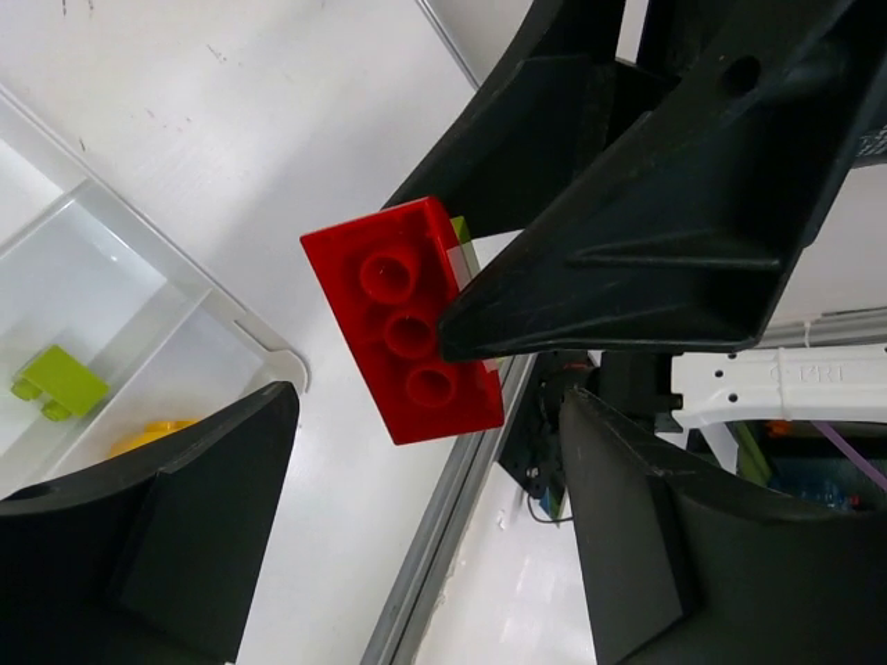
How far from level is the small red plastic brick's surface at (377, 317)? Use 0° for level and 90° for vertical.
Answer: 53 degrees
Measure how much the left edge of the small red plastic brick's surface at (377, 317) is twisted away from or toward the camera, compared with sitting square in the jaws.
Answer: 2 degrees toward the camera
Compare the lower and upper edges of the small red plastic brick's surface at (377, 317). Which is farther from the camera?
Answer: the lower edge
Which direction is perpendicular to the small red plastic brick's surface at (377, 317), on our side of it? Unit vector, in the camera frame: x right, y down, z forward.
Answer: (0.03, 0.38, -0.92)
